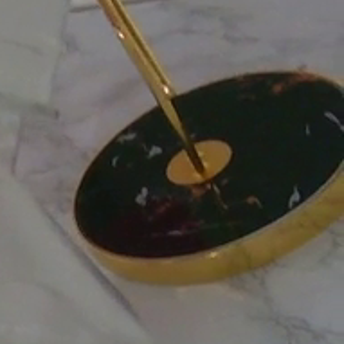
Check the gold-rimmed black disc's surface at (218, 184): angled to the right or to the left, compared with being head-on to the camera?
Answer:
left
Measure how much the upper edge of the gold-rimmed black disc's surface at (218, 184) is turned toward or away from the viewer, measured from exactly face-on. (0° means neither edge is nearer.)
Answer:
47° away
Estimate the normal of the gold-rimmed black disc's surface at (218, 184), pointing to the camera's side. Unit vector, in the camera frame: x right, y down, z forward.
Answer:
x=-0.38, y=-0.69, z=-0.62
